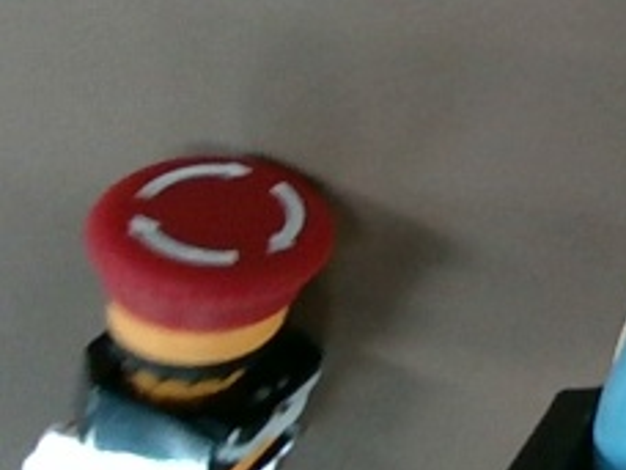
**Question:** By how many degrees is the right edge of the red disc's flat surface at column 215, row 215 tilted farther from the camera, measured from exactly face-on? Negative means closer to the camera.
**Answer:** 4

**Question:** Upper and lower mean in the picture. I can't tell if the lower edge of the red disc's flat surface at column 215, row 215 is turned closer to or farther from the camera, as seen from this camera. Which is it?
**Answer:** closer to the camera

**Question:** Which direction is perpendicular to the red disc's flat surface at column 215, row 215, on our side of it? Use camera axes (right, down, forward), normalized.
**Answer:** (0.09, -0.72, -0.68)

